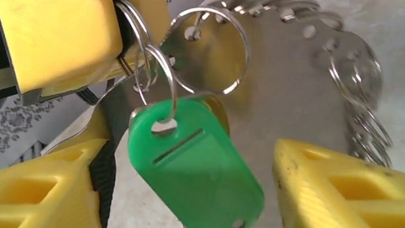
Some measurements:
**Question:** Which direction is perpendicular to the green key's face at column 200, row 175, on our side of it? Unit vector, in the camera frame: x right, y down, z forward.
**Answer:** [0.21, 0.46, -0.86]

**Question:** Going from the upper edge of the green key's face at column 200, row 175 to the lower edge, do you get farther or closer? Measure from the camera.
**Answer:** Farther

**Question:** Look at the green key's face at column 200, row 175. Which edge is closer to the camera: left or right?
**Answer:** The left edge

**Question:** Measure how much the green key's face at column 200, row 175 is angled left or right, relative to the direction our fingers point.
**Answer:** 10° right

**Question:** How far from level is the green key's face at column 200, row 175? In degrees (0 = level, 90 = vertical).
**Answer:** 80°

